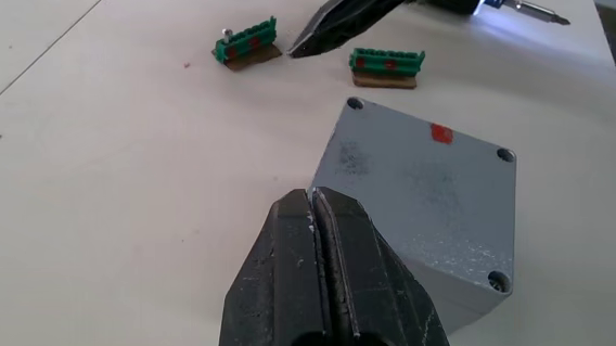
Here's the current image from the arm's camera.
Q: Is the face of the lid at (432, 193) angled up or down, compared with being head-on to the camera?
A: up
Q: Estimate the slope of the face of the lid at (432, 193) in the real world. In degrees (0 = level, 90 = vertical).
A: 1°
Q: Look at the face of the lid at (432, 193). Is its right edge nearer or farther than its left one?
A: farther
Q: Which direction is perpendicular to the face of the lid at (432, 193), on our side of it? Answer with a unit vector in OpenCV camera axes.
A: x=0.18, y=-0.59, z=-0.79
